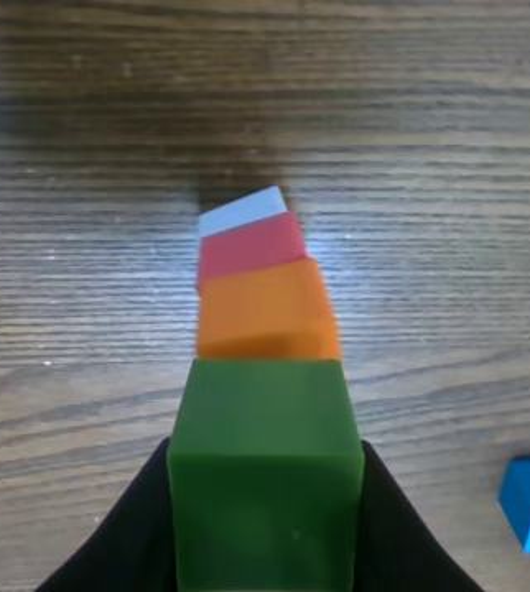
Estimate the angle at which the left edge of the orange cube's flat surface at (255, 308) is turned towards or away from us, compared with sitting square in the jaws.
13 degrees away
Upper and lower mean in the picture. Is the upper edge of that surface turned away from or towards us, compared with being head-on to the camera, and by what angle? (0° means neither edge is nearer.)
53 degrees away
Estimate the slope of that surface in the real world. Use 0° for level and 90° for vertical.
84 degrees
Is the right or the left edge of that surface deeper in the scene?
left
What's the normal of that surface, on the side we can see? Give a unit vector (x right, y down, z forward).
[-0.22, -0.79, -0.57]
